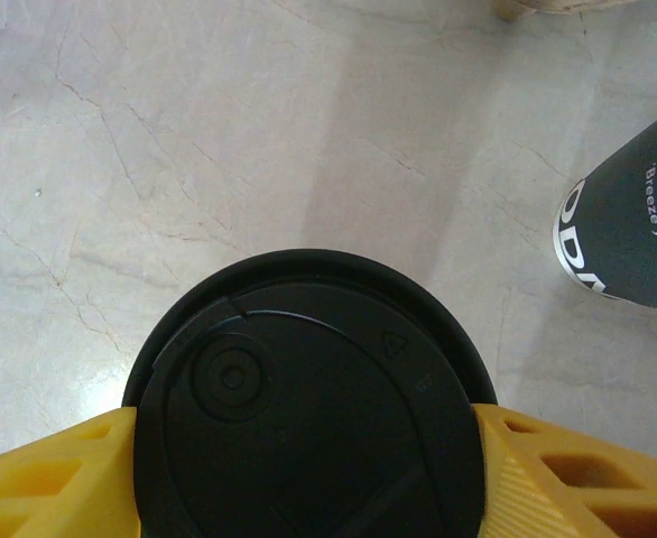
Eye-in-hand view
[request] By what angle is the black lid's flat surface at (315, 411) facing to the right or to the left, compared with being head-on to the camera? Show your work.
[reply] Normal (right, down, forward): x=-0.03, y=-0.18, z=-0.98
Result: 4 deg to the left
